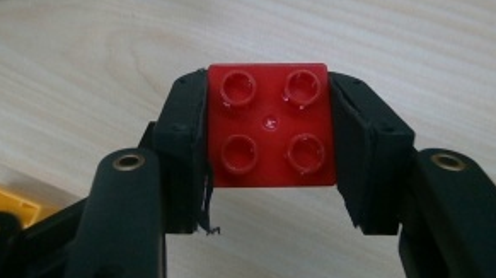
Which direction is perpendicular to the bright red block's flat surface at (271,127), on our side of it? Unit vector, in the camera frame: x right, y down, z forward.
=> x=0.05, y=-0.16, z=-0.99
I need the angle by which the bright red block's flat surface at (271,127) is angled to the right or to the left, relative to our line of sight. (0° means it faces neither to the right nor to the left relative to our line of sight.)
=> 7 degrees right
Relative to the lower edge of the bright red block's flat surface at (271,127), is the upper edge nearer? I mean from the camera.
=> no
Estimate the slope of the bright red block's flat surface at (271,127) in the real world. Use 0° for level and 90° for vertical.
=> 4 degrees
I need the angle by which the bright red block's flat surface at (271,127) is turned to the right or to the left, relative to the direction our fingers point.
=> 1 degree right
